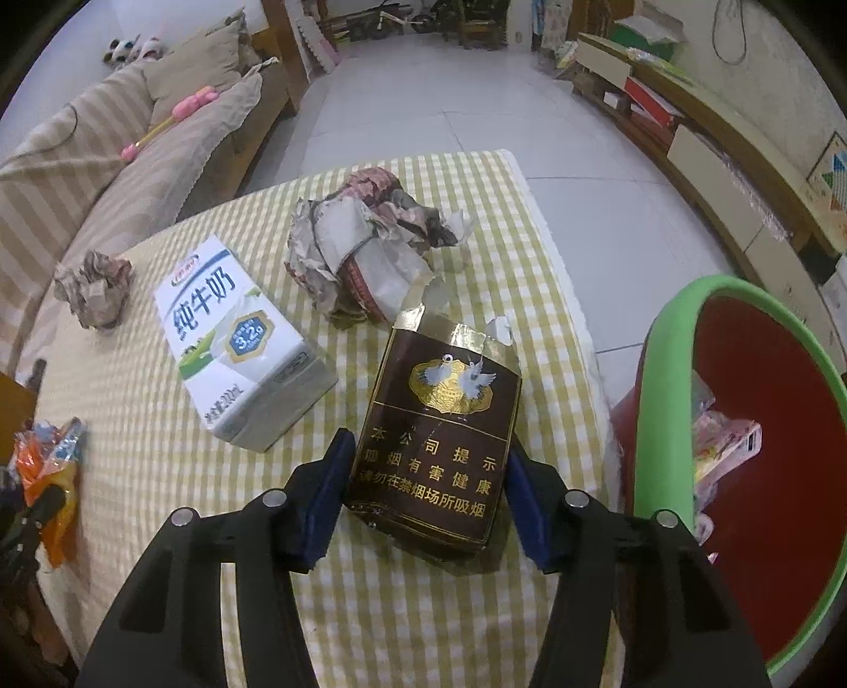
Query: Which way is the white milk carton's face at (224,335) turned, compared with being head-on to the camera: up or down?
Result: up
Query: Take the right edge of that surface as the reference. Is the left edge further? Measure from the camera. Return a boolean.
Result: true
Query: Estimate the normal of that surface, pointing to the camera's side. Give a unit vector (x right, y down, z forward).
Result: x=-0.09, y=-0.45, z=-0.89
